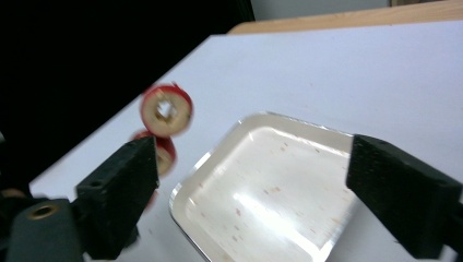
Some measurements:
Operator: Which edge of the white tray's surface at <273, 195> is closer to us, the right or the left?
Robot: The right edge.
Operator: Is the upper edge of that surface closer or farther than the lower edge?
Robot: Farther.
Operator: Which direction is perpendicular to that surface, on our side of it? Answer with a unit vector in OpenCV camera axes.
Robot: x=-0.41, y=-0.68, z=-0.61
